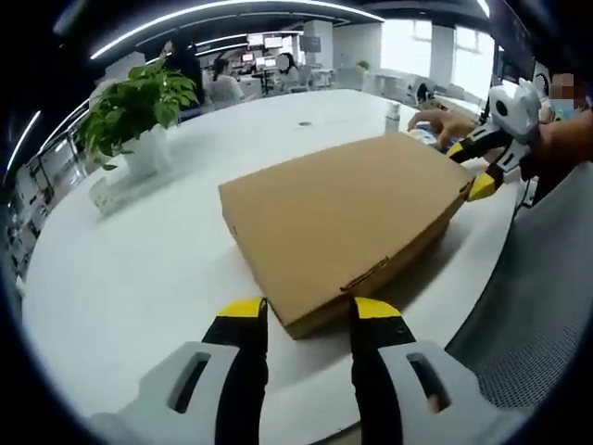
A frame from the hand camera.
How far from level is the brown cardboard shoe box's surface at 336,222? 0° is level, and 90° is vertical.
2 deg

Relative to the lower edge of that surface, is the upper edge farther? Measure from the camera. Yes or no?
yes

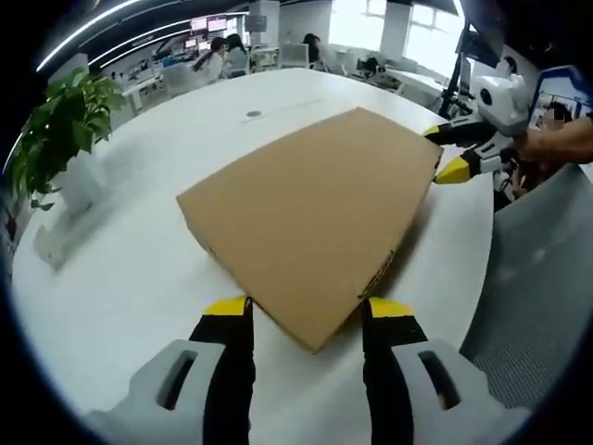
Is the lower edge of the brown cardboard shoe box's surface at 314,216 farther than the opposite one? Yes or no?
no

